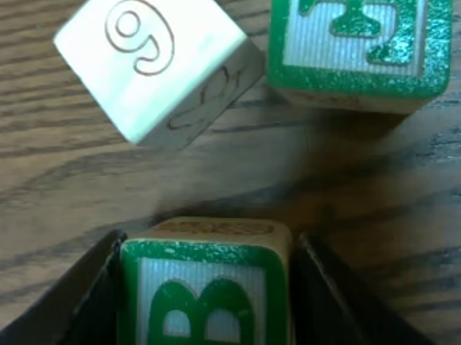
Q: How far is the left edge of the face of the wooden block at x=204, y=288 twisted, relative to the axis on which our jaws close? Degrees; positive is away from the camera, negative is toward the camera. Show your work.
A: Normal (right, down, forward): x=-0.19, y=0.06, z=-0.98
Line between the fingertips: x=1.00, y=0.00, z=0.04
Result: 13
